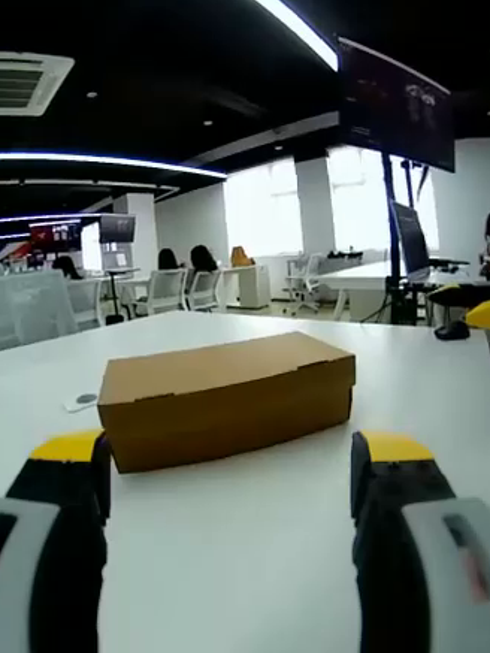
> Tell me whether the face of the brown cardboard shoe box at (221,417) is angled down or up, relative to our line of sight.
down
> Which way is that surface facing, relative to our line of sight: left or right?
right
